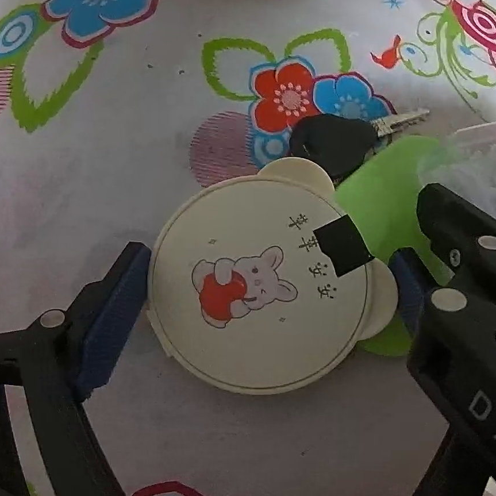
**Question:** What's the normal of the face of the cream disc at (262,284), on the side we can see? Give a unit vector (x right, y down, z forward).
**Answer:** (-0.09, -0.16, -0.98)

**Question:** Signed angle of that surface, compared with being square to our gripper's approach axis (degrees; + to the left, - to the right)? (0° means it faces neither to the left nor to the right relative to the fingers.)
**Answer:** 4

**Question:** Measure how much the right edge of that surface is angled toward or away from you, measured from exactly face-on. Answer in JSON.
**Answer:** {"direction": "toward", "degrees": 3}

